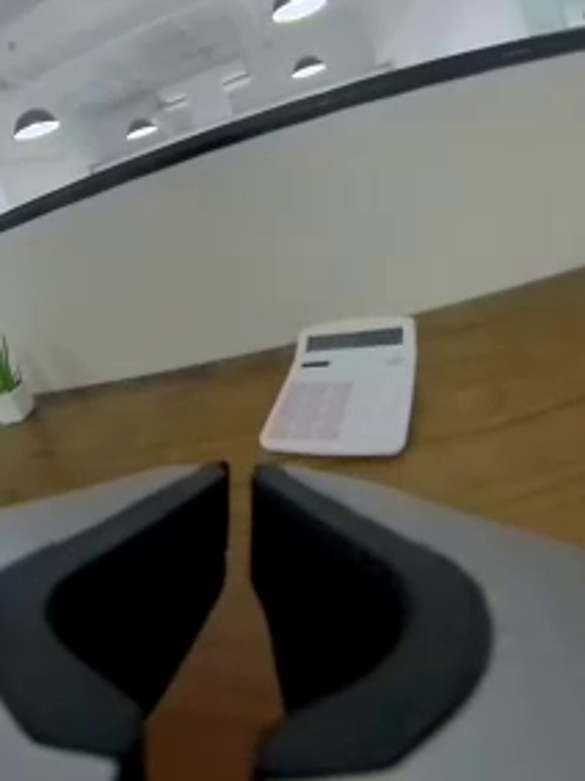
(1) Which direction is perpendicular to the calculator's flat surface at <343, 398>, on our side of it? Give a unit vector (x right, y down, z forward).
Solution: (-0.32, -0.67, -0.67)
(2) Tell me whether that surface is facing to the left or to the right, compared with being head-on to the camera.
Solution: left
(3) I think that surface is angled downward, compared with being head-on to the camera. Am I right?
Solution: no
